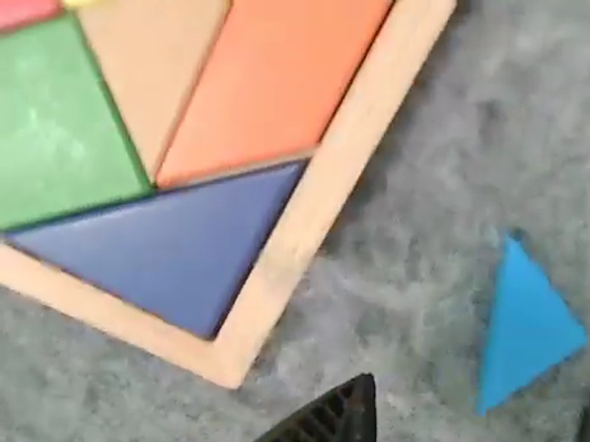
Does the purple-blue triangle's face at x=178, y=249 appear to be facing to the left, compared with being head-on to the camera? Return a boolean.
True

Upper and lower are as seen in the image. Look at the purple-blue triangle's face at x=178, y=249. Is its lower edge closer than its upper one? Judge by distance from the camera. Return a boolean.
False

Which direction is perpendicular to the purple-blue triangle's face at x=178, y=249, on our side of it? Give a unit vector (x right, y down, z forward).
x=-0.14, y=0.25, z=-0.96

